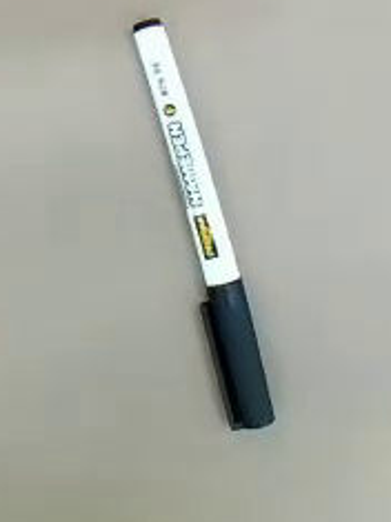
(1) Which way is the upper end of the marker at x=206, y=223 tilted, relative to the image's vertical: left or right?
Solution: left
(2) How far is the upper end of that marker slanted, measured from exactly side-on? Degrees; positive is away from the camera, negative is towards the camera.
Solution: -1
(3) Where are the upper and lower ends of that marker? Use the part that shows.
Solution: x=145, y=20 and x=256, y=428
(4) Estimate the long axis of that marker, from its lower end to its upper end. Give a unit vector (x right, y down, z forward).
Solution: [-0.25, -0.97, -0.06]
